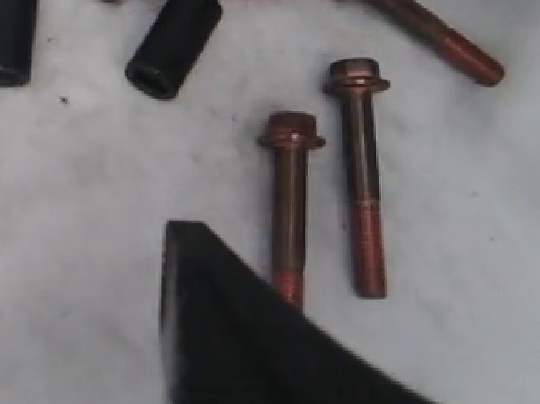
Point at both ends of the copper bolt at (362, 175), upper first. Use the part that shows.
(354, 58) and (371, 298)
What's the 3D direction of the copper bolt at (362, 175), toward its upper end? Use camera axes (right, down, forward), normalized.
x=-0.02, y=-1.00, z=-0.01
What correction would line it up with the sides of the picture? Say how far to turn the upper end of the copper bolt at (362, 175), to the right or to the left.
turn it 4° right
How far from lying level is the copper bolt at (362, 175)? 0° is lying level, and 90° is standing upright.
6°
